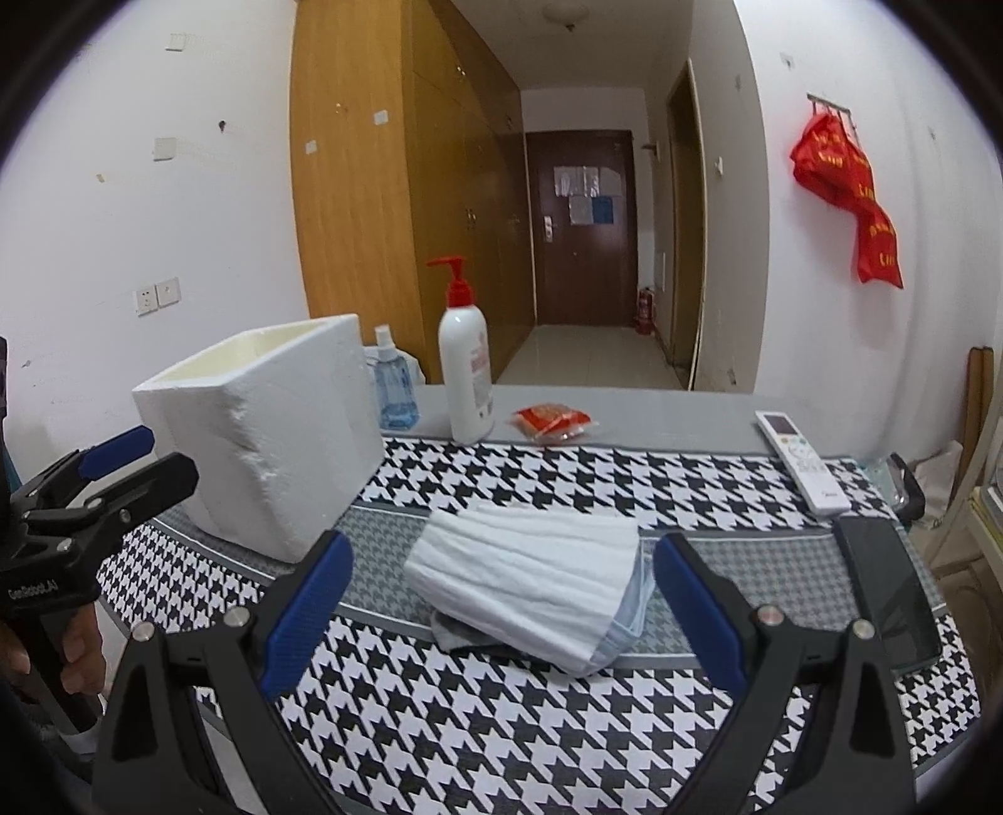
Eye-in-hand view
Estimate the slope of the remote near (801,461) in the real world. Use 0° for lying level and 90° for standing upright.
0 deg
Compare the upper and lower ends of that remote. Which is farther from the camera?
The upper end
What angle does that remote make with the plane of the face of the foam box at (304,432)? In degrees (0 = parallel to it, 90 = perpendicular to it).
3 deg
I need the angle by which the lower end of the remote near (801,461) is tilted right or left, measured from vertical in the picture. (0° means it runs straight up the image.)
Right by 32 deg
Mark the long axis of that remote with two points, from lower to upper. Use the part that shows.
(835,521) and (763,404)
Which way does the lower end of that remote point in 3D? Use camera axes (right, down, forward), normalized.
x=-0.26, y=0.43, z=-0.86
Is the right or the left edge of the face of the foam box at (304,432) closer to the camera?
The left edge
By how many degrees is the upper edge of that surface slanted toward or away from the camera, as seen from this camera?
Toward the camera by 4 deg
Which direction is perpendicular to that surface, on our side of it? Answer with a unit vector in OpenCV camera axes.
x=0.98, y=0.03, z=-0.22
